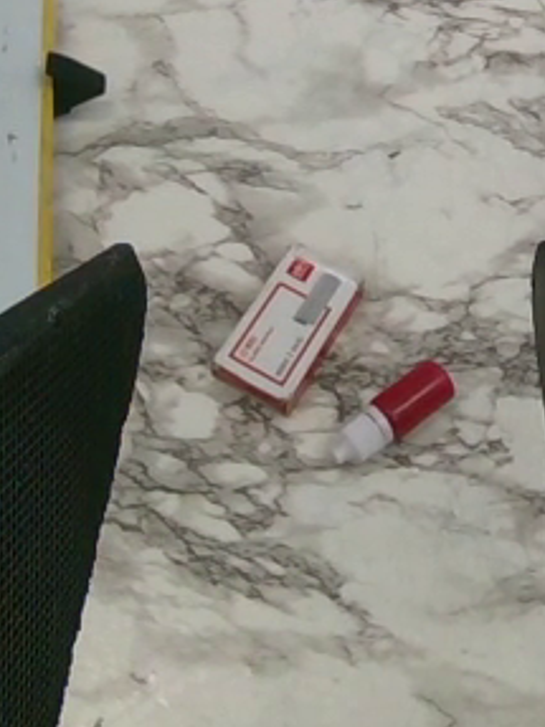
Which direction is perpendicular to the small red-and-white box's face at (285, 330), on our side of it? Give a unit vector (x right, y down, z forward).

(0.03, -0.42, -0.91)

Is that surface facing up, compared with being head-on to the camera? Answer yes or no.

yes

